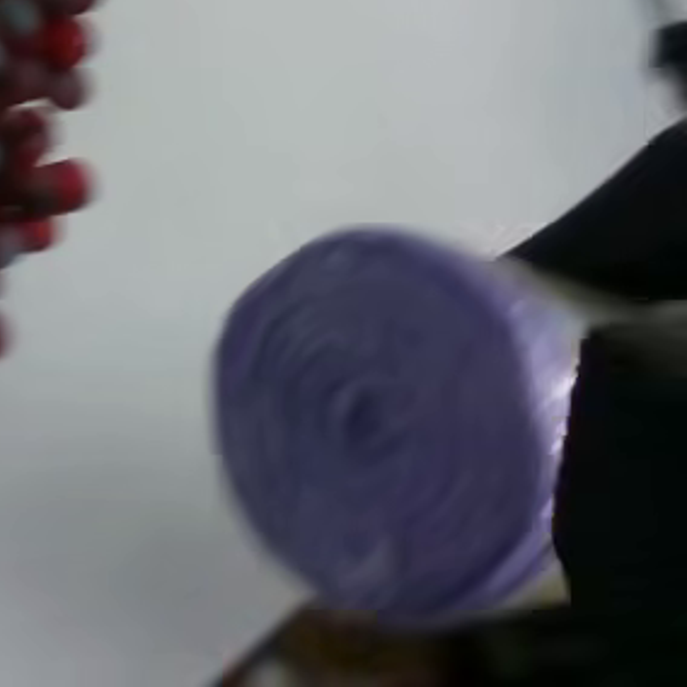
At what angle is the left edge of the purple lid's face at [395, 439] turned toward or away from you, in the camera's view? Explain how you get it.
Normal (right, down, forward): (-0.48, 0.01, -0.87)
Result: 27 degrees away from me
